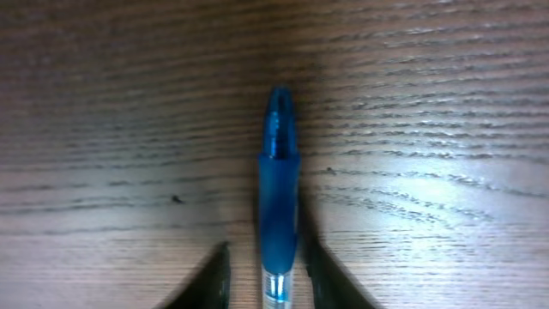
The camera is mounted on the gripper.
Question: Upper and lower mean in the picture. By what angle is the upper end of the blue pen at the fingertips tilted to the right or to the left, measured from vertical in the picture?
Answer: right by 1 degree

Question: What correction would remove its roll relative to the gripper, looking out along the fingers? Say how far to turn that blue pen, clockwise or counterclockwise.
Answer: 0 degrees

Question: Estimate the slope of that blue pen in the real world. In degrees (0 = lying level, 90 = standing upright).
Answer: 5 degrees

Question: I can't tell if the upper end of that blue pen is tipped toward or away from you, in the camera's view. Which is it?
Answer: toward

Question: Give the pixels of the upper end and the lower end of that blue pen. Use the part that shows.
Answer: (280, 88) and (277, 308)

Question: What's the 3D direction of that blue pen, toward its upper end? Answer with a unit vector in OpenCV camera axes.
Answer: (0.01, -0.93, -0.38)

